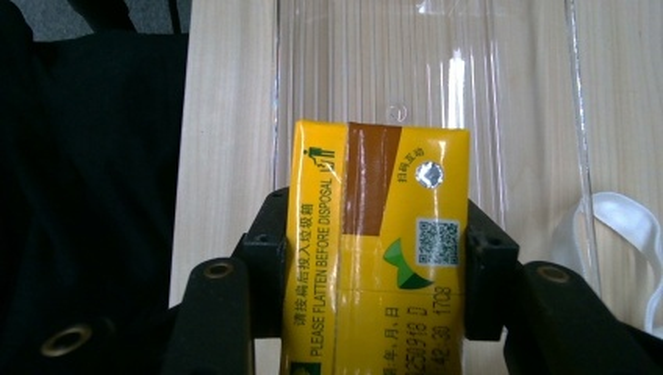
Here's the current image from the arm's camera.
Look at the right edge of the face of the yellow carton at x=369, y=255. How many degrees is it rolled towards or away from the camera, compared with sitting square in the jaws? 1° towards.
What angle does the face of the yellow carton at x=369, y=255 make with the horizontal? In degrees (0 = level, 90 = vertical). 5°.
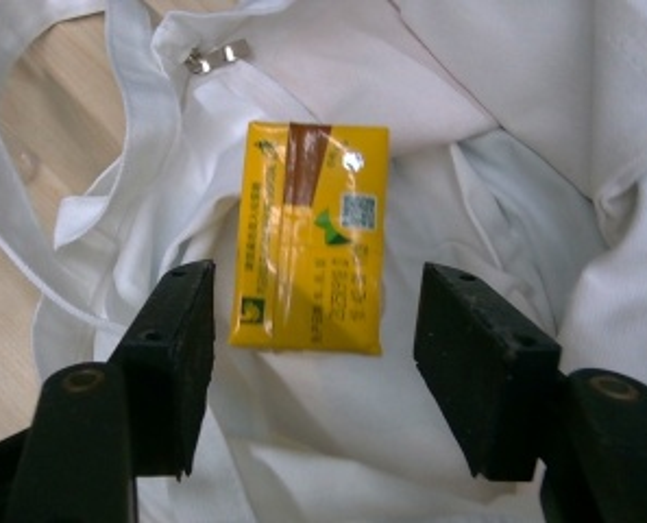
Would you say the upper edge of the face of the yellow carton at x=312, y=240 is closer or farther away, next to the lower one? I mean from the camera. Farther away.
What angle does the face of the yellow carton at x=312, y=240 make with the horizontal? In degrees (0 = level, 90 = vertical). 0°.
